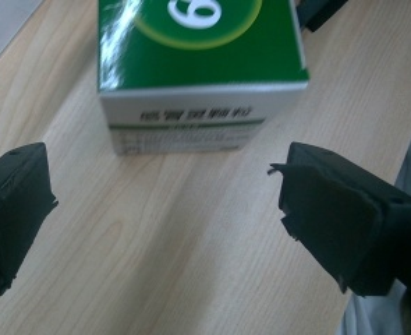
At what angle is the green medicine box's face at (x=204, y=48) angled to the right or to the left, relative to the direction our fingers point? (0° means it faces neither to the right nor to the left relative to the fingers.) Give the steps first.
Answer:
Normal (right, down, forward): x=0.19, y=-0.23, z=-0.95
Fingers: x=-0.19, y=-0.30, z=0.94
Result: 0°
